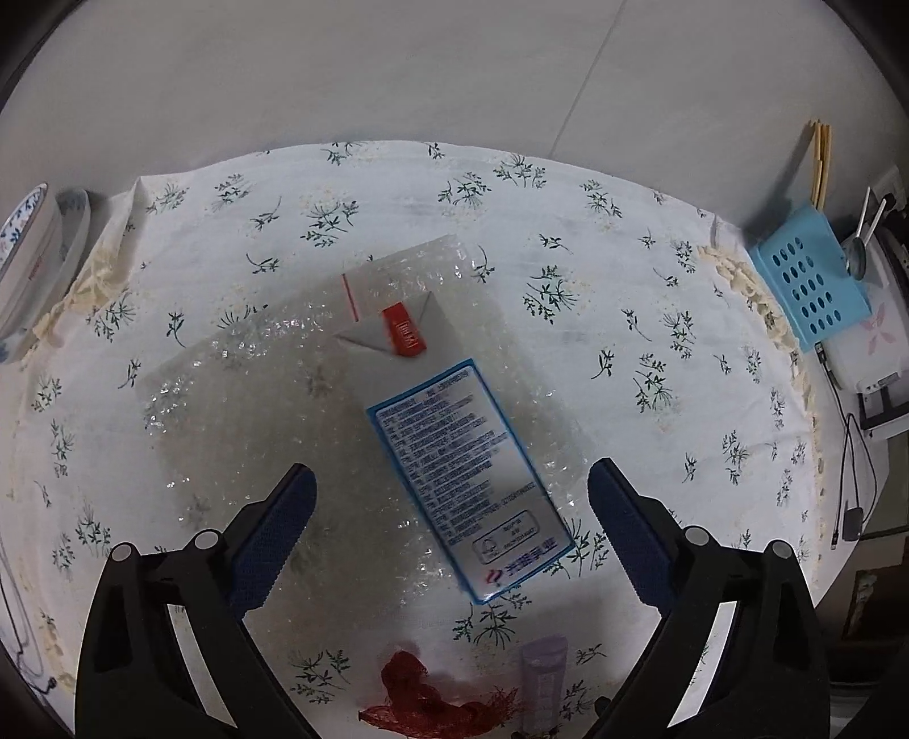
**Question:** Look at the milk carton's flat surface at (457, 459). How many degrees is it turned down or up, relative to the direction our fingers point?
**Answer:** up by 34 degrees

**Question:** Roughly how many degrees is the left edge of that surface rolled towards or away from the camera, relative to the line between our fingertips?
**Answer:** towards the camera by 6 degrees

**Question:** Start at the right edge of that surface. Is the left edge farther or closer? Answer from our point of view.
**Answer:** closer

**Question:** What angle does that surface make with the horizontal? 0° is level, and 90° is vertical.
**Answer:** 2 degrees

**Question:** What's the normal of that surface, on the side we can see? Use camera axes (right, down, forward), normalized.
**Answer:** (0.14, -0.32, -0.94)

